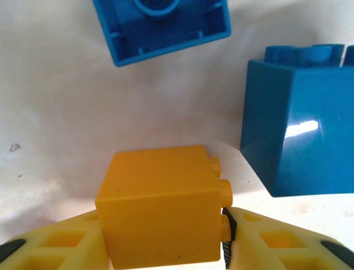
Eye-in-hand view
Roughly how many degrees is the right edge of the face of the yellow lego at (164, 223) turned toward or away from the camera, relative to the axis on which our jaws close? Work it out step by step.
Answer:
Normal (right, down, forward): x=0.06, y=0.36, z=-0.93
Line between the fingertips: x=1.00, y=0.01, z=0.02
Result: 2 degrees away from the camera
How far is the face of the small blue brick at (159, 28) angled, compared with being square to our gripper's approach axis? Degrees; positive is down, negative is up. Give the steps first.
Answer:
Normal (right, down, forward): x=0.07, y=0.38, z=-0.92
Fingers: x=-0.02, y=-0.43, z=0.90
Result: -3
